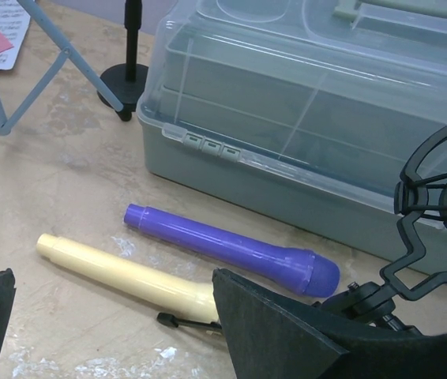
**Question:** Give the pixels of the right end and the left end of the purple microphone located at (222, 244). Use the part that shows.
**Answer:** (337, 284) and (126, 211)

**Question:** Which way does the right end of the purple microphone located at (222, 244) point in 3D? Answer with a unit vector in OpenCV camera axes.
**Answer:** [0.95, 0.30, -0.02]

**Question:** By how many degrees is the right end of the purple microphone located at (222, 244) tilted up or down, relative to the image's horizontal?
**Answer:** Down by 19 deg.

